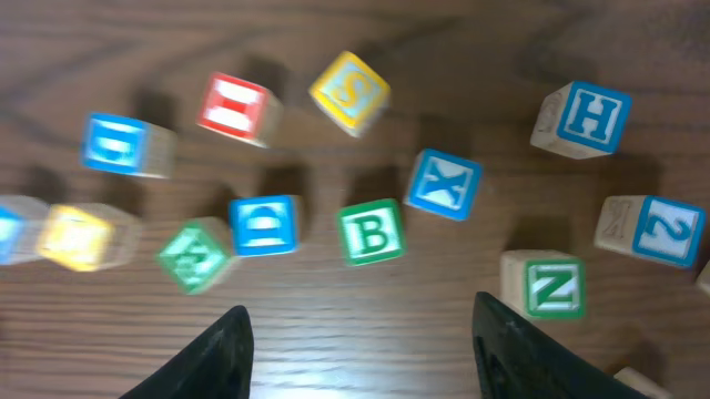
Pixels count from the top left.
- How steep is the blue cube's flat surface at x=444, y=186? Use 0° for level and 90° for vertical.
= 1 deg
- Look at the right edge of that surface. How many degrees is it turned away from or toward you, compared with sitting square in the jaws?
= Toward me by 2 deg
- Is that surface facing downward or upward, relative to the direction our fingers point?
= Upward
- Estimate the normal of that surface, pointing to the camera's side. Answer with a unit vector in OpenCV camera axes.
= [-0.04, 0.02, -1.00]
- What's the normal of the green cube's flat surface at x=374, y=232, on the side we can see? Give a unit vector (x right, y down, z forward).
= [-0.04, 0.01, -1.00]
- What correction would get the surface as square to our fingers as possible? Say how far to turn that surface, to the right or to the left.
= Turn it to the right by 3 deg
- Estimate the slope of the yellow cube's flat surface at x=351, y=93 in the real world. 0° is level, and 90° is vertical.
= 2 deg
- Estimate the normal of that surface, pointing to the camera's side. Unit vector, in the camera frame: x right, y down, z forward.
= [-0.05, 0.04, -1.00]
